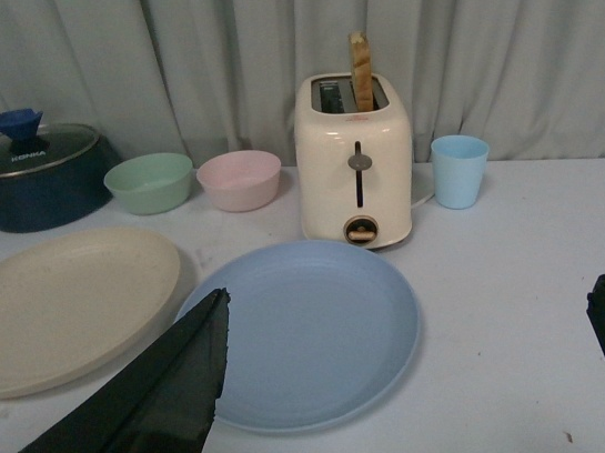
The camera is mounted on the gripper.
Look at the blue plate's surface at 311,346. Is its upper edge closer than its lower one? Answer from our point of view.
No.

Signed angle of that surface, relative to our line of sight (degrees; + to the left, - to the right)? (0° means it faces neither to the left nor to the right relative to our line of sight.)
8

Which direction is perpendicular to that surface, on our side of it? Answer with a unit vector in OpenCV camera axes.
[-0.11, -0.81, -0.58]

